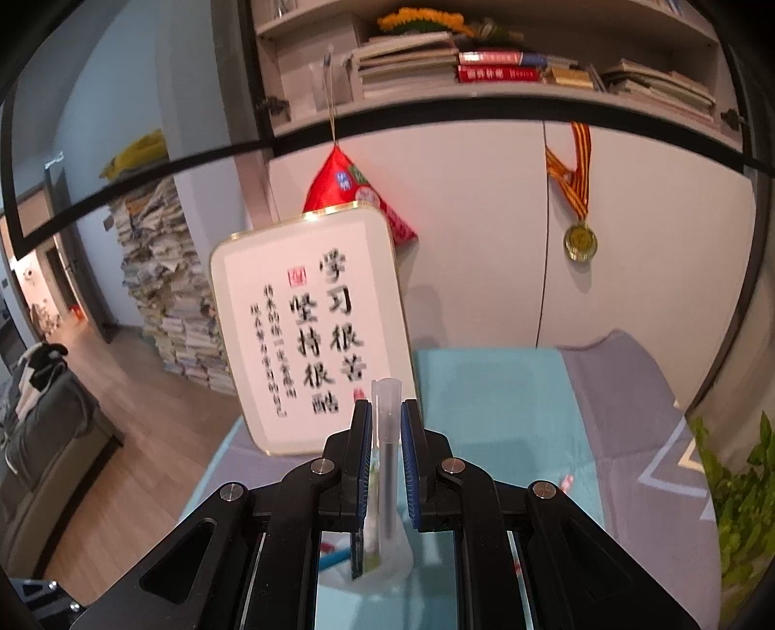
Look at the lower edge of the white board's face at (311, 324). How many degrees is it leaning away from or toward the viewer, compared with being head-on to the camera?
8° away from the viewer
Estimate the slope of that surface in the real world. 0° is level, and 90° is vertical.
64°
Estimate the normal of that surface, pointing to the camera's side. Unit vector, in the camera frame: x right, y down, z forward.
(-0.01, 0.10, -1.00)
